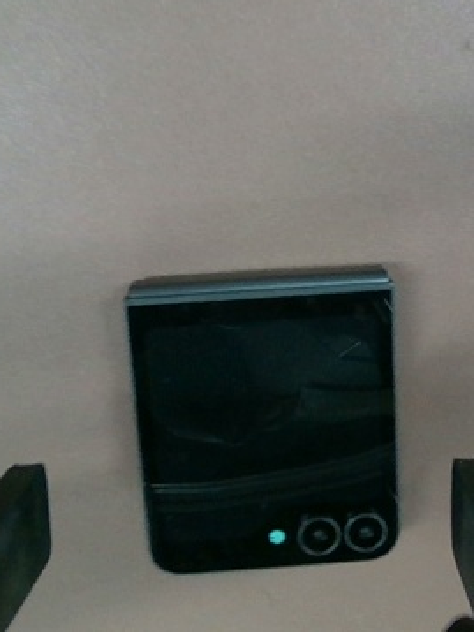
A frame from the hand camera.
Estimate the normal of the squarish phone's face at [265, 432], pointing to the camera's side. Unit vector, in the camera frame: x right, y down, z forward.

(-0.03, 0.26, -0.97)

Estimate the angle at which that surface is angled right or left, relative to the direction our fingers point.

3° right

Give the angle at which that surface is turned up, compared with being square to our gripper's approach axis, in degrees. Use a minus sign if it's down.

-2

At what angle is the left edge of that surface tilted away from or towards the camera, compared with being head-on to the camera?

0°

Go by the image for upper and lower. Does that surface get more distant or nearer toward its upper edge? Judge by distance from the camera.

Nearer

